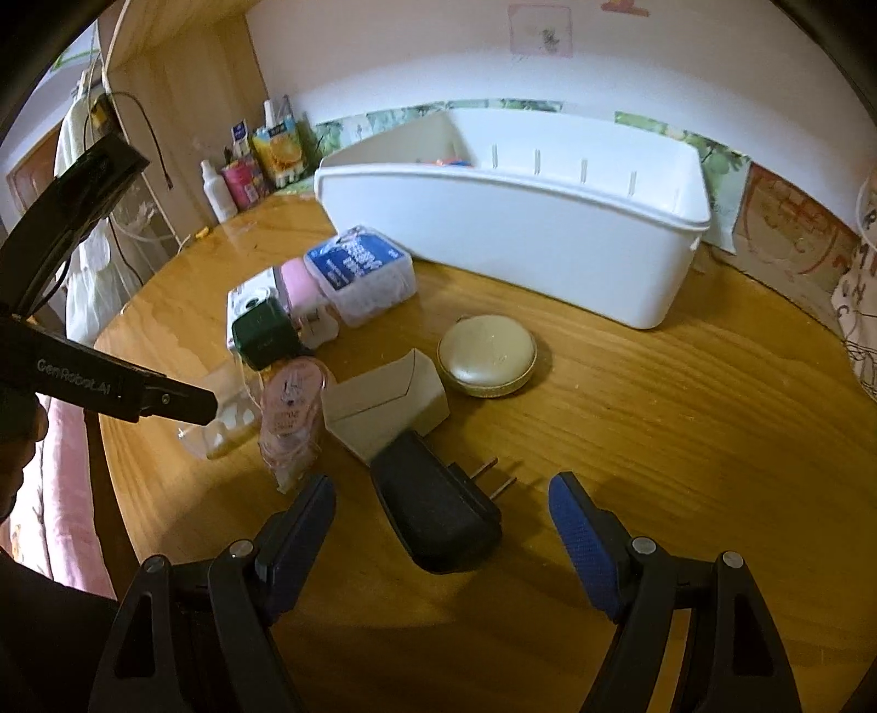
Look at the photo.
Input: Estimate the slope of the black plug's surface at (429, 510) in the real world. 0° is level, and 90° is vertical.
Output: 5 degrees
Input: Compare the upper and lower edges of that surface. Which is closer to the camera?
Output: Lower
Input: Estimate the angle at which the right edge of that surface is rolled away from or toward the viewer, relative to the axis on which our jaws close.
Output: 13 degrees toward
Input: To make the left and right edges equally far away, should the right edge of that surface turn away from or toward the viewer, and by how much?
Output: Turn it 15 degrees away from the viewer
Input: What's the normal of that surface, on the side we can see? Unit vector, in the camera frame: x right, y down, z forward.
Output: (-0.23, -0.67, -0.71)
